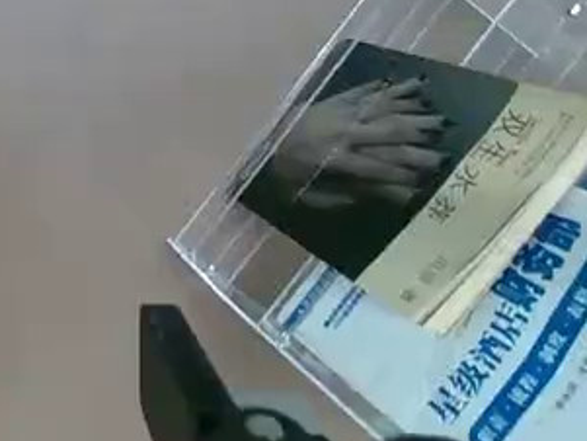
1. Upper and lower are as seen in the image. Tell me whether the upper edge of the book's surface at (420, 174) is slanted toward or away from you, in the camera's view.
away from me
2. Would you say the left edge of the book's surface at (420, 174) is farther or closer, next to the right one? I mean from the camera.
farther
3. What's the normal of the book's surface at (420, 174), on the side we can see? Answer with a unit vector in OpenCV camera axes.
x=-0.57, y=-0.49, z=-0.66
